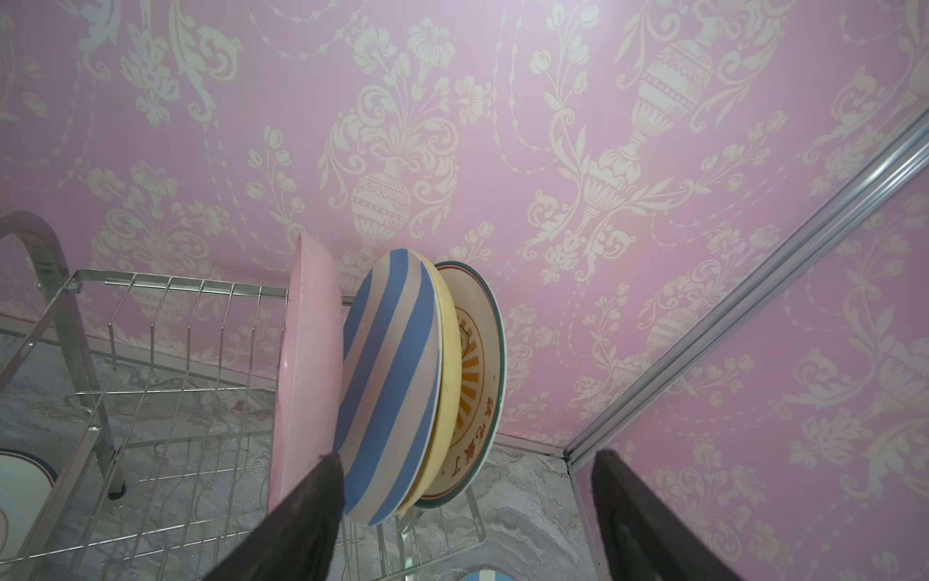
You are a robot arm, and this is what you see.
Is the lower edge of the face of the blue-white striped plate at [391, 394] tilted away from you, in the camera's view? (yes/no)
no
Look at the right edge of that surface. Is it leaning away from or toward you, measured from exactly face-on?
toward
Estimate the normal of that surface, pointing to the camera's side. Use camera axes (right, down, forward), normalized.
(-0.78, -0.23, -0.59)
